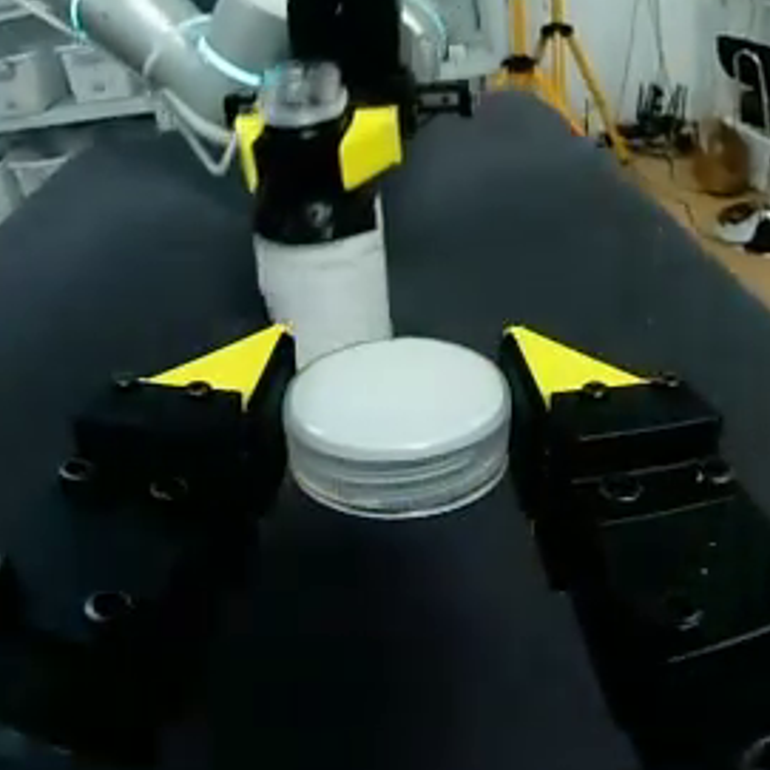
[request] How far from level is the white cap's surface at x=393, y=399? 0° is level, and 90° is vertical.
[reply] 3°
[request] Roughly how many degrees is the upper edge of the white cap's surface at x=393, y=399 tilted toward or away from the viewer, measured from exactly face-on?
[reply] away by 50°
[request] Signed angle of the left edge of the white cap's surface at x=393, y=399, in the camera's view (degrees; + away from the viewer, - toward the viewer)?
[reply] 5
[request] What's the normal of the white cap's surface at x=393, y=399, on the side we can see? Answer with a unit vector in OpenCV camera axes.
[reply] [-0.06, -0.78, -0.62]
